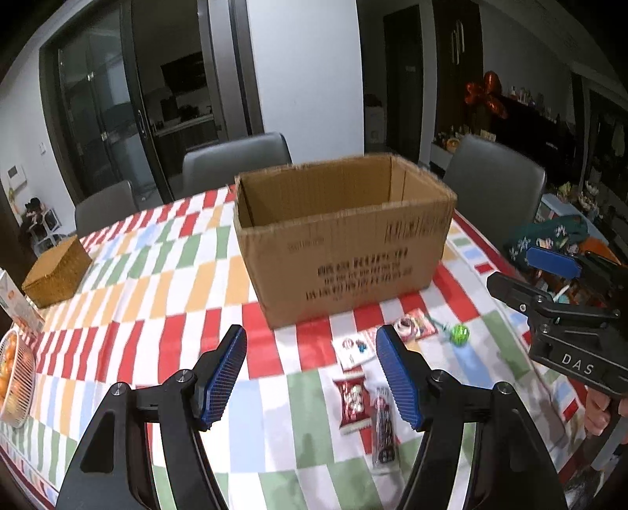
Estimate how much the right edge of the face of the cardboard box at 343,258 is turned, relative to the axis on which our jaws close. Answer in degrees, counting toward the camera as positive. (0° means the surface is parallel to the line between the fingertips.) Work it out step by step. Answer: Normal (right, down, forward): x=0.23, y=0.63, z=-0.74
Line between the fingertips: x=1.00, y=0.01, z=0.02
Result: -12
